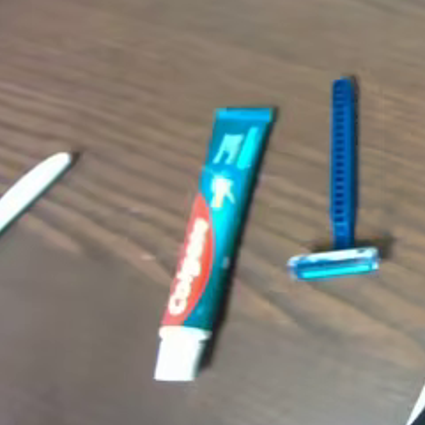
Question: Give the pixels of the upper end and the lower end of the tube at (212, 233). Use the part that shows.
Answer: (248, 103) and (172, 380)

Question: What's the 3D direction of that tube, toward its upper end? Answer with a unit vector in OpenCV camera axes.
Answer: x=0.21, y=-0.94, z=0.27

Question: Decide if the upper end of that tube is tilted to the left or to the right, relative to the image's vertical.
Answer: to the right

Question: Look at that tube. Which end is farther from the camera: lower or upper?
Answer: the upper end

